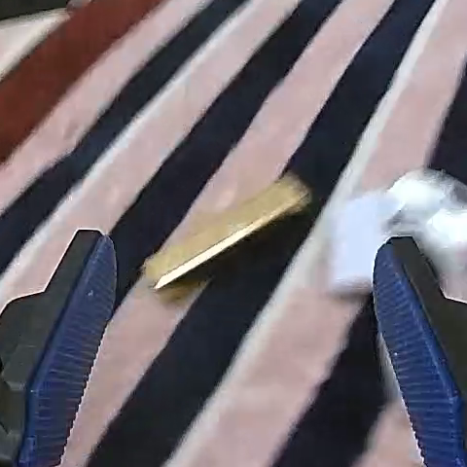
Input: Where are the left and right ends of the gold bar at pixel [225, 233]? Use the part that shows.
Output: [145, 279] and [305, 185]
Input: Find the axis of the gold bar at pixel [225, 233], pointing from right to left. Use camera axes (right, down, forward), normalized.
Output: [-0.85, 0.51, -0.13]
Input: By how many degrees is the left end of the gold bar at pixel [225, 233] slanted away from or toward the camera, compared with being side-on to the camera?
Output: 7 degrees toward the camera.
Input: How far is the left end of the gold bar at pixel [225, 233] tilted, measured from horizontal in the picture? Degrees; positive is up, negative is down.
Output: -31
